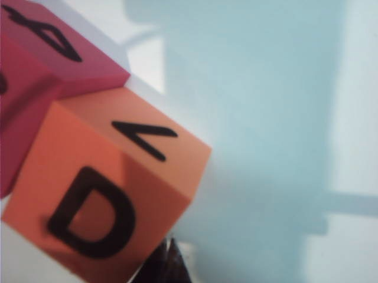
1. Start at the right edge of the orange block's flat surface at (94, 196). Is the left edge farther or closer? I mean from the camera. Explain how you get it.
Normal (right, down, forward): (-0.19, 0.21, -0.96)
Result: farther
